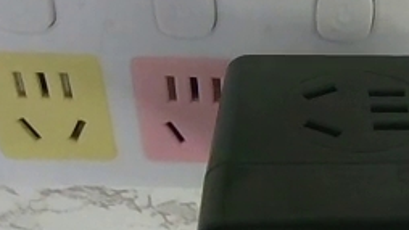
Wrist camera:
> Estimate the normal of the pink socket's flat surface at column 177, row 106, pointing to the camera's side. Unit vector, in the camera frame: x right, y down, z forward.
x=-0.17, y=0.49, z=-0.86
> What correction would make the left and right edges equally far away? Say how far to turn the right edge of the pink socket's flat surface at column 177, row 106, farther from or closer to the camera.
Turn it farther from the camera by 13°.
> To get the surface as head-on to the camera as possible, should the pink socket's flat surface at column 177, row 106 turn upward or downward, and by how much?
Turn it up by 29°.
